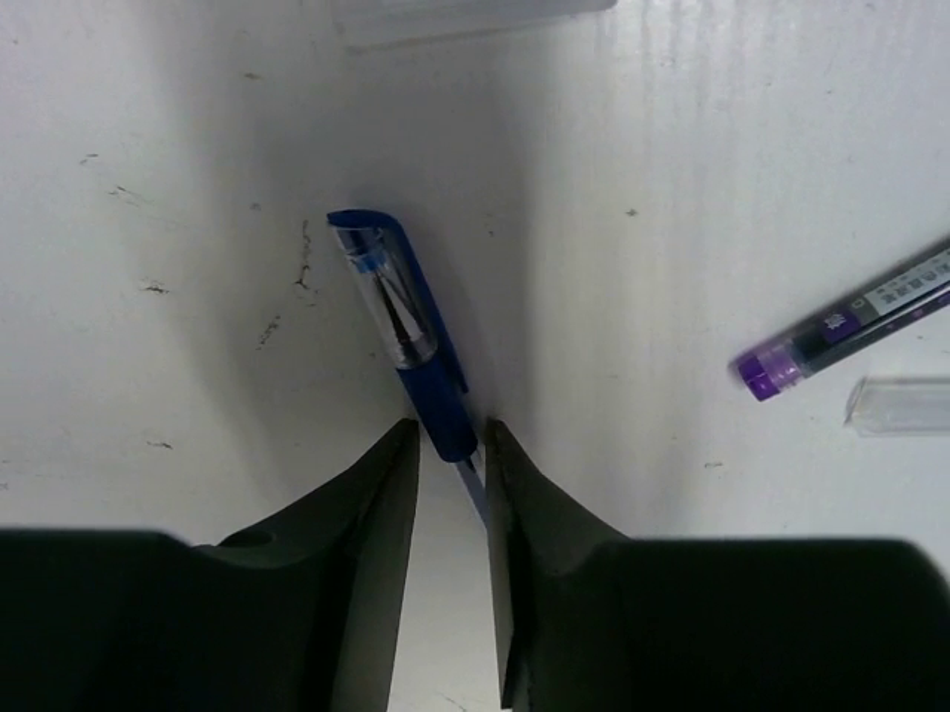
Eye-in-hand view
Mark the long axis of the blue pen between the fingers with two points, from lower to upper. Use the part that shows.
<490, 517> and <354, 203>
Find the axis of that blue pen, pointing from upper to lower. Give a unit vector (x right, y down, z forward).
x=0.28, y=0.77, z=0.57
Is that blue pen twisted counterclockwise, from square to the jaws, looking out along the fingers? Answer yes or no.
yes
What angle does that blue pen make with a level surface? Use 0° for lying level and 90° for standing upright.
1°
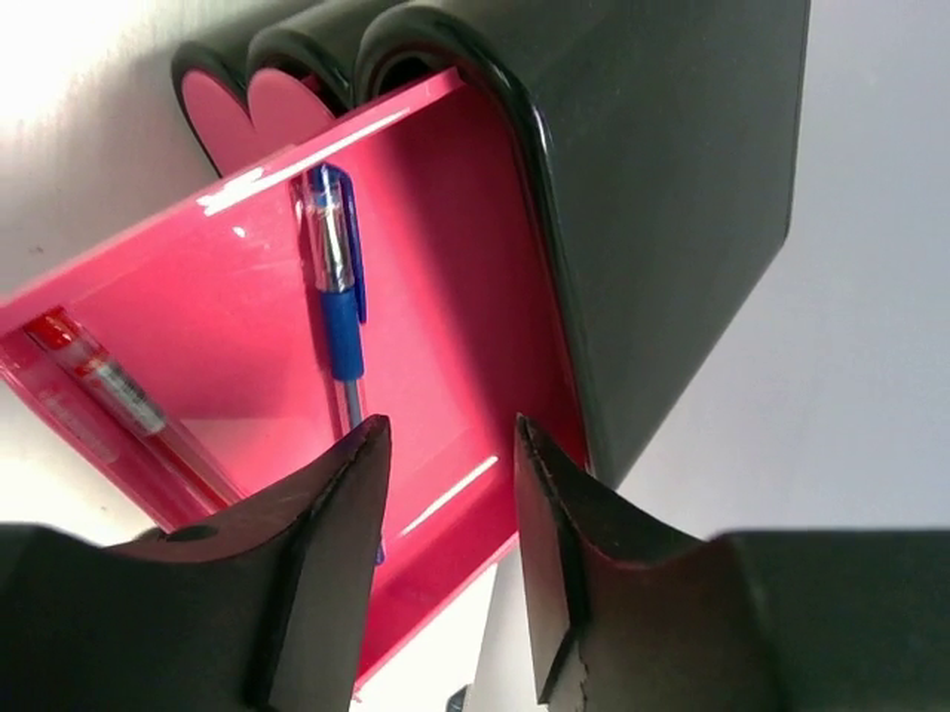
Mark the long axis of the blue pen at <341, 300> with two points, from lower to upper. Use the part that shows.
<355, 429> and <326, 163>
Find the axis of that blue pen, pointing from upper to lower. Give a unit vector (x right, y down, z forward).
x=-0.01, y=0.87, z=0.49
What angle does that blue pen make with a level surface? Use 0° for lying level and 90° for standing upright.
5°
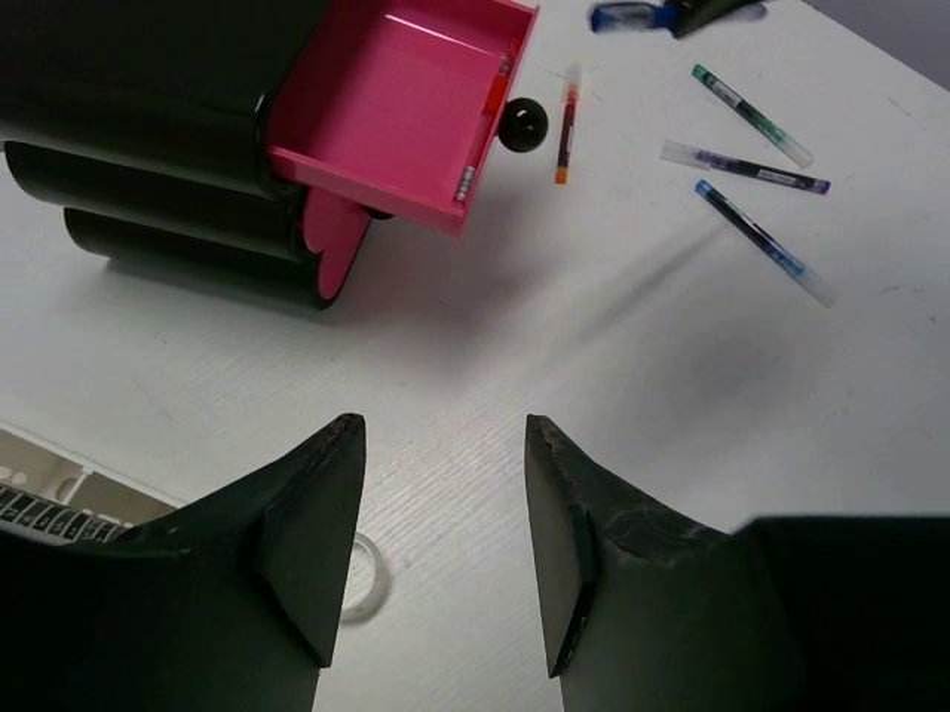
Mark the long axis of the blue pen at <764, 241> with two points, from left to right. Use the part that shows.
<697, 183> and <834, 302>
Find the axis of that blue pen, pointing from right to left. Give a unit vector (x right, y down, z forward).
x=-0.63, y=-0.72, z=0.28
